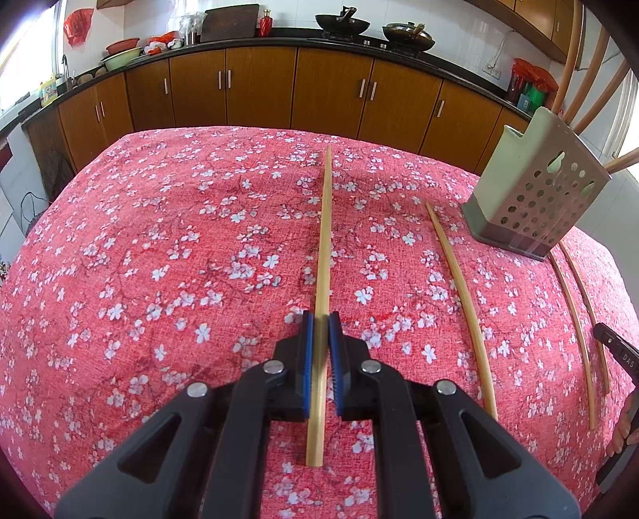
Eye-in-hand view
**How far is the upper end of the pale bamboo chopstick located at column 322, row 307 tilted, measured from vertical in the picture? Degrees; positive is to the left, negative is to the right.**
-3

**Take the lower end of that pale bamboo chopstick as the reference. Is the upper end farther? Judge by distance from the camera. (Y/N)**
Y

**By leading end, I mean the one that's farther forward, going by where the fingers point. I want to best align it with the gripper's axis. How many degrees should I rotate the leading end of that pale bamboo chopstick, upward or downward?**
Turn it down by 37°.

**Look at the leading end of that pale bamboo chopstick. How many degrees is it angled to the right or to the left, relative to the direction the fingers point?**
Right by 4°.

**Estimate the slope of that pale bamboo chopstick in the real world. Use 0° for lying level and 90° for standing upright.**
1°.

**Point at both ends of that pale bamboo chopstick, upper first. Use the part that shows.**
column 328, row 145 and column 314, row 466

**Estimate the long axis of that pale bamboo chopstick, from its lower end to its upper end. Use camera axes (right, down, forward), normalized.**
[0.04, -0.78, 0.62]

